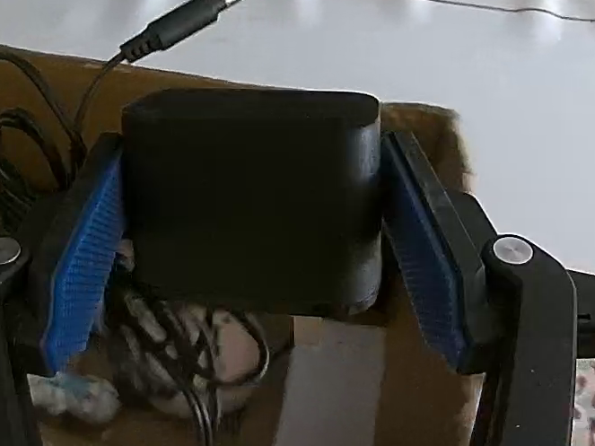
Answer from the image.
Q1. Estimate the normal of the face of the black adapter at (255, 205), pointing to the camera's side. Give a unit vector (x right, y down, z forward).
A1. [-0.10, 0.40, -0.91]

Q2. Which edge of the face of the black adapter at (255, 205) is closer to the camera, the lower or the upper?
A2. The upper edge

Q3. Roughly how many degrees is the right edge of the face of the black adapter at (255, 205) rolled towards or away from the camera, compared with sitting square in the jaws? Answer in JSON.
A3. {"direction": "towards", "degrees": 10}

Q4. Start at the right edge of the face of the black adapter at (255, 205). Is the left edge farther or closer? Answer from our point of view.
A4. Farther

